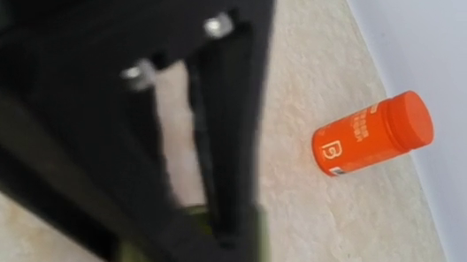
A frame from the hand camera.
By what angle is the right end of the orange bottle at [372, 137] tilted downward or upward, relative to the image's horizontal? 24° up
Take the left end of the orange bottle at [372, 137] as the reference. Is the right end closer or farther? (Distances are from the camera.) closer
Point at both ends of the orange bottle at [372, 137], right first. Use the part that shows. [428, 112] and [316, 161]
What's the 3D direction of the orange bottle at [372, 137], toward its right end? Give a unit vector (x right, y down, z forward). x=0.65, y=-0.38, z=-0.66
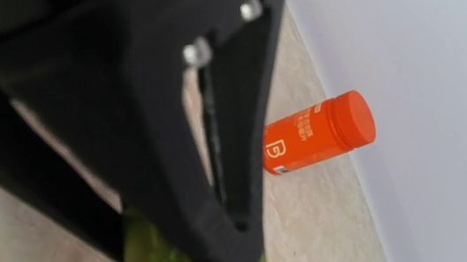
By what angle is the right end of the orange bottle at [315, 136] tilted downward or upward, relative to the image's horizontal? 23° up
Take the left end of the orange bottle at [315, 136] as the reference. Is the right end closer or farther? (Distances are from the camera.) closer
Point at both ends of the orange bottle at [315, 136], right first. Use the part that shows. [371, 113] and [261, 159]
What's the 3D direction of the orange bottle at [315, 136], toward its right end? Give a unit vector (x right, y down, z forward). x=0.74, y=-0.36, z=-0.56
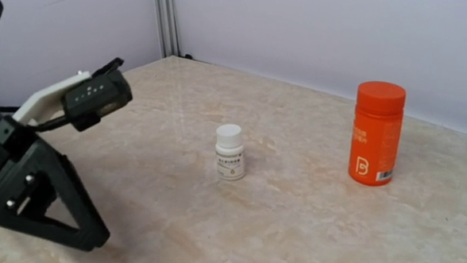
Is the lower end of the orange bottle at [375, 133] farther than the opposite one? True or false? true
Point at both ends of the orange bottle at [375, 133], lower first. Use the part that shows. [367, 185] and [382, 81]
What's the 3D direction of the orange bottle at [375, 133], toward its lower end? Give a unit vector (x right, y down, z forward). x=0.05, y=0.90, z=0.44
